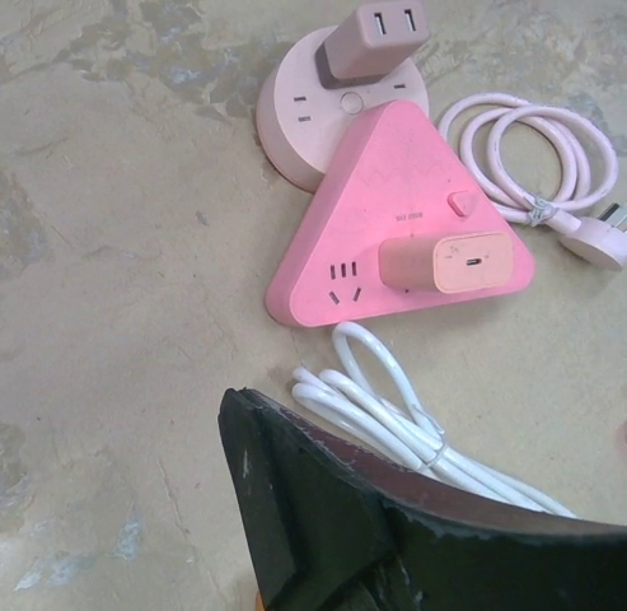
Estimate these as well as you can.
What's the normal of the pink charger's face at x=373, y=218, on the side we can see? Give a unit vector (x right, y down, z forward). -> [0.47, 0.09, -0.88]
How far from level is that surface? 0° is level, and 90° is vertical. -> 22°
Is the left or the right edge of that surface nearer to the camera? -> Left
